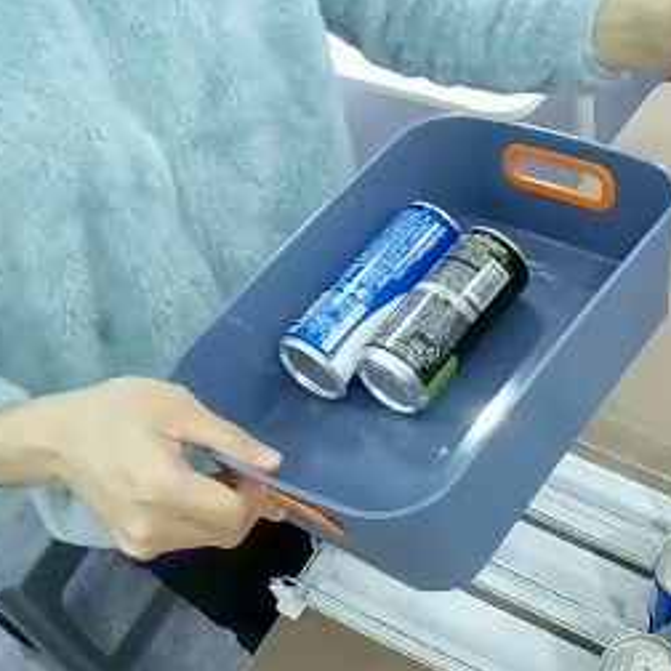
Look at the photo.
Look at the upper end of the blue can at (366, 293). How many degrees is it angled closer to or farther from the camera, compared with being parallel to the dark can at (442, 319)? 0°
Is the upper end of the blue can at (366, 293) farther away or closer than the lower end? Farther away
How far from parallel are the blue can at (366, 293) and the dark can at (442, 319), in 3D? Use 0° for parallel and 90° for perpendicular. 2°
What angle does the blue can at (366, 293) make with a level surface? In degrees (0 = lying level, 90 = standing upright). 1°
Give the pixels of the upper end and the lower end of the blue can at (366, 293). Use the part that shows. (440, 209) and (293, 379)
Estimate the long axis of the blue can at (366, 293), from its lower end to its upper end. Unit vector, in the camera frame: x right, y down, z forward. (0.59, -0.71, 0.39)
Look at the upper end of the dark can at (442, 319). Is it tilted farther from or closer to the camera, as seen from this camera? Farther from the camera
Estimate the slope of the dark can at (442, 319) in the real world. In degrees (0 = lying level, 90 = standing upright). 0°
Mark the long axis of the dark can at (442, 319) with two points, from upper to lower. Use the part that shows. (510, 242) and (376, 397)
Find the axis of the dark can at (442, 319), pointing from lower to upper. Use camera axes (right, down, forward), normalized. (0.61, -0.69, 0.39)
